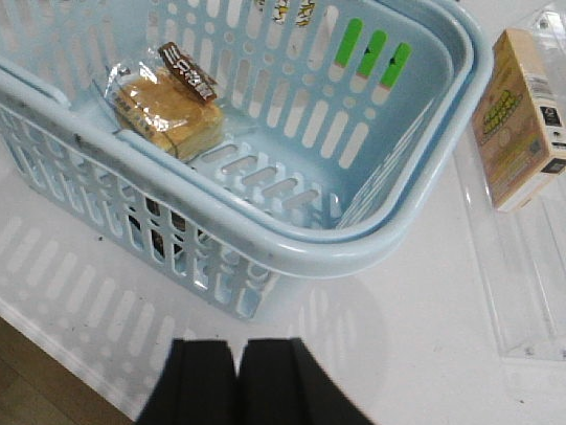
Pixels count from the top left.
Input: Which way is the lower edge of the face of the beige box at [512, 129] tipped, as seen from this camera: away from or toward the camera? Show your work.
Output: Normal (right, down, forward): [-0.98, -0.09, -0.20]
Result: Toward
